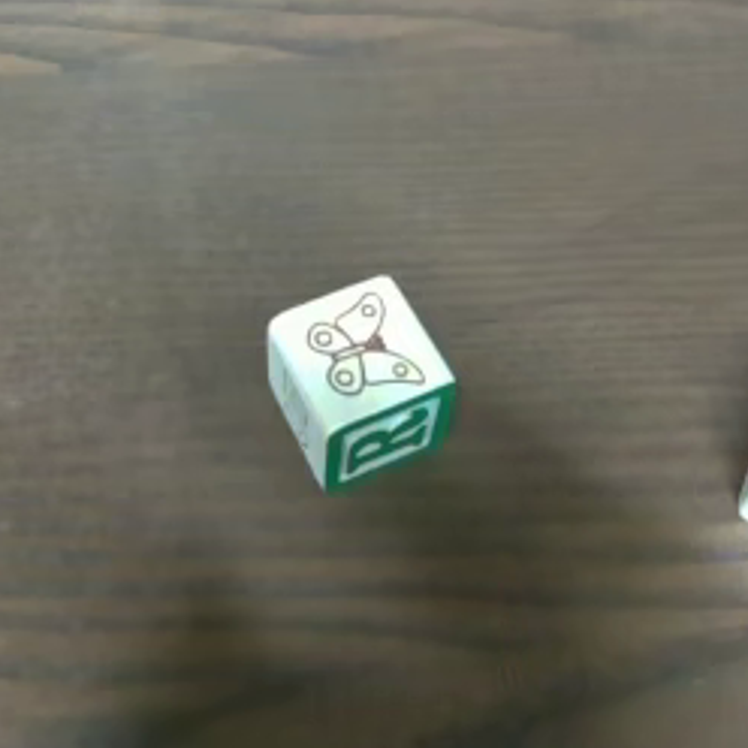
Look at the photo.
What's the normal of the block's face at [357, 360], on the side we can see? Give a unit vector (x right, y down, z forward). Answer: (0.03, -0.48, -0.88)
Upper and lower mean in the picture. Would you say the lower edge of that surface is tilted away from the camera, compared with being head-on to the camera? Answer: No
